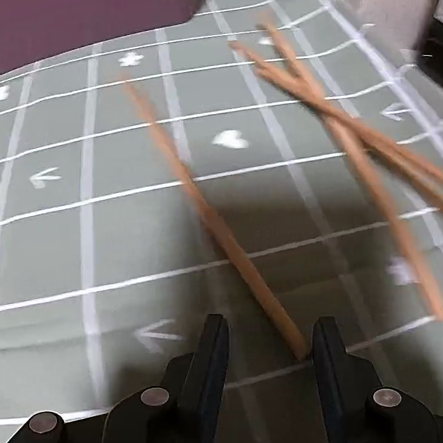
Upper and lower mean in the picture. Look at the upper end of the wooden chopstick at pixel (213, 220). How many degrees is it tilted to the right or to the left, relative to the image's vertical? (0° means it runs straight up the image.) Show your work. Ends: upper (126, 81); lower (306, 356)
Result: 33° left
